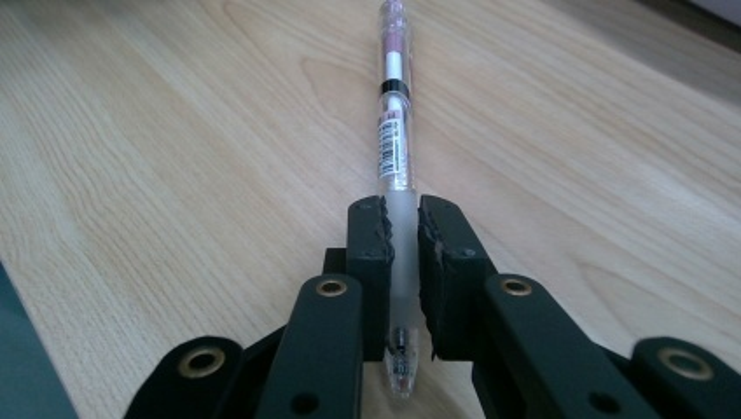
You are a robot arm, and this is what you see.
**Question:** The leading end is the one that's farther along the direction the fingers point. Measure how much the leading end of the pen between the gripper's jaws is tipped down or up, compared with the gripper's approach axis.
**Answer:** Up by 49°.

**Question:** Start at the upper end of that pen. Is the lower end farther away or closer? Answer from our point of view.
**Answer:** Closer.

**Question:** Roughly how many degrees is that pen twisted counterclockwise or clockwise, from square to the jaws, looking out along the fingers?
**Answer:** Counterclockwise by 1°.

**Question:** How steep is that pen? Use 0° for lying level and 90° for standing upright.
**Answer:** 3°.

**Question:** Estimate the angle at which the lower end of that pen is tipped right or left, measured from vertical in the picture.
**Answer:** Right by 3°.

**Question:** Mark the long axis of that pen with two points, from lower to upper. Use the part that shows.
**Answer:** [409, 397] and [391, 0]

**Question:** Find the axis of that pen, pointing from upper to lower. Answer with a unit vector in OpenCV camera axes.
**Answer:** (0.01, 0.91, -0.41)

